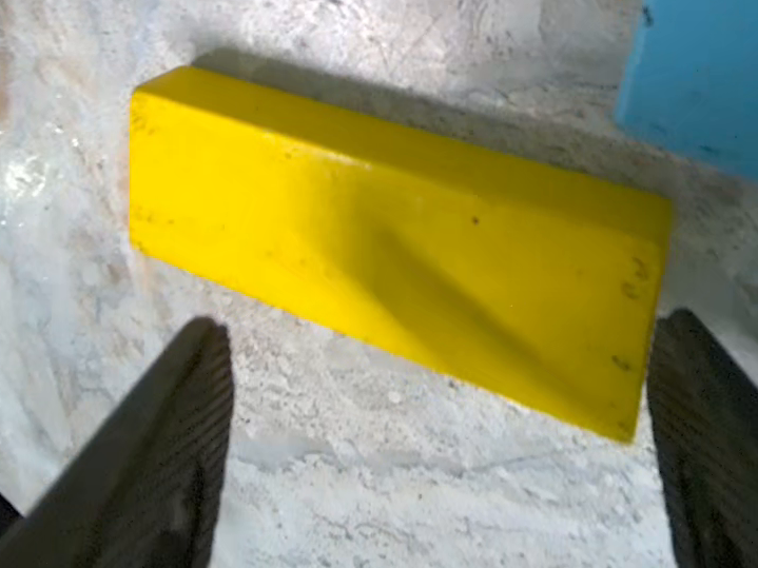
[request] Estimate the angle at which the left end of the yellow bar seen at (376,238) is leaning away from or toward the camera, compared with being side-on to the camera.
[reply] away from the camera by 17°
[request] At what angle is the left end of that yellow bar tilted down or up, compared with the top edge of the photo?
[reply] up by 20°
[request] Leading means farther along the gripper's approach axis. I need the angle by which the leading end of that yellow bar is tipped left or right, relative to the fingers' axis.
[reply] left by 69°
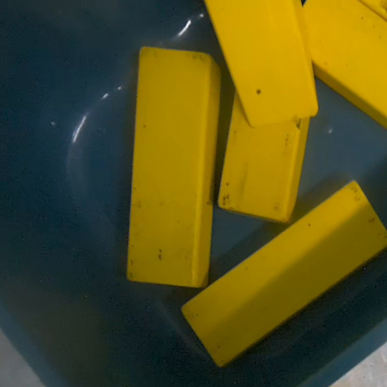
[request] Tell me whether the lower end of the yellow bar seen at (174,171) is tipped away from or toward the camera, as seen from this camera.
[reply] toward the camera
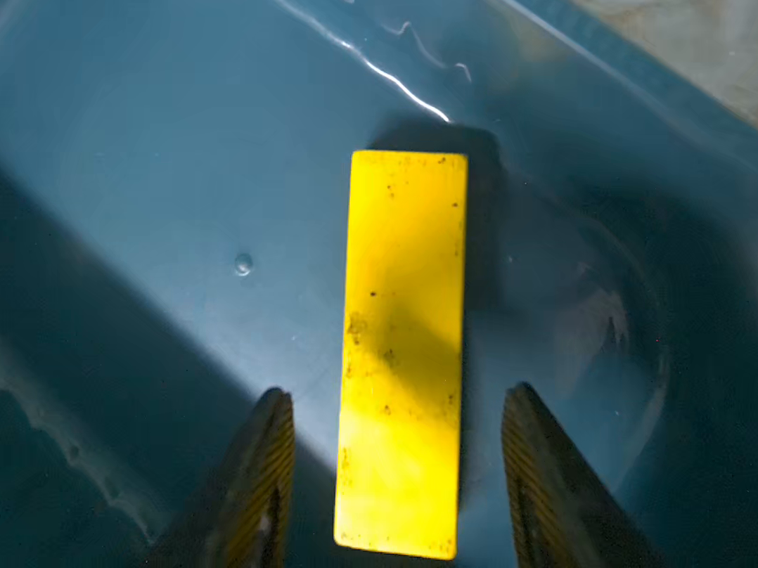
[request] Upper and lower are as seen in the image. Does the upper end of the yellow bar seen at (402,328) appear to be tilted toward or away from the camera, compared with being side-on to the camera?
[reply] toward the camera
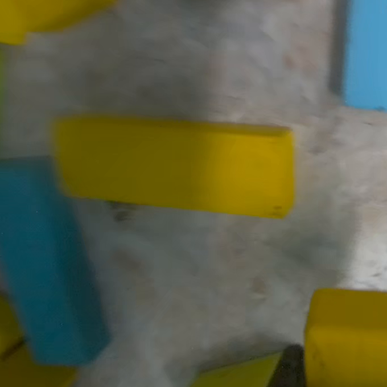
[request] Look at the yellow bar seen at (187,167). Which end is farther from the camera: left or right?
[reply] the left end
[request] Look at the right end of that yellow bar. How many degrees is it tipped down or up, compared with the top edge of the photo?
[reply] down by 6°
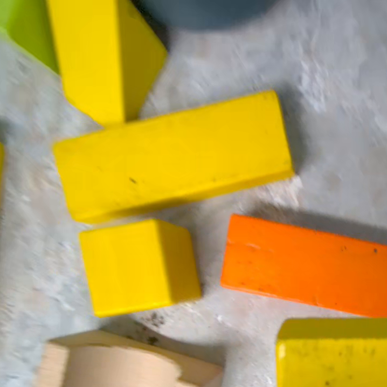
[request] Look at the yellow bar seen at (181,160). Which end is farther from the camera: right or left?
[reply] the left end
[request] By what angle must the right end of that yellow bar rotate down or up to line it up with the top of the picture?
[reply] turn it down by 15°
